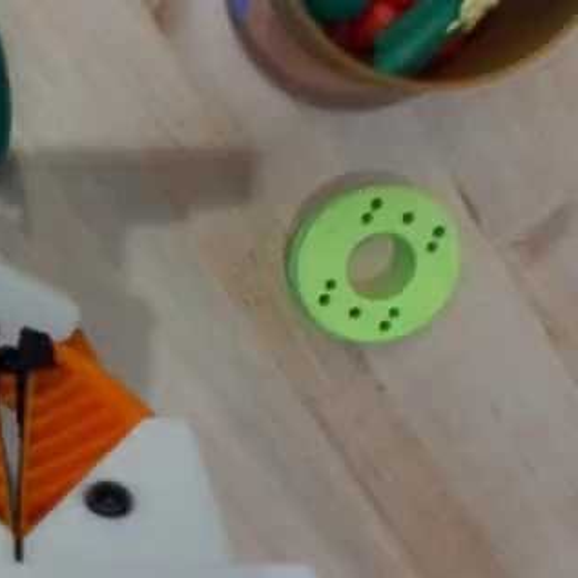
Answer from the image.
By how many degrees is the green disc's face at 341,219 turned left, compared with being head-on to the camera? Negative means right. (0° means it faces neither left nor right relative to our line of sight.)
-24
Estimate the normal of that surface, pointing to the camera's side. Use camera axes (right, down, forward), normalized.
x=0.34, y=0.17, z=-0.93
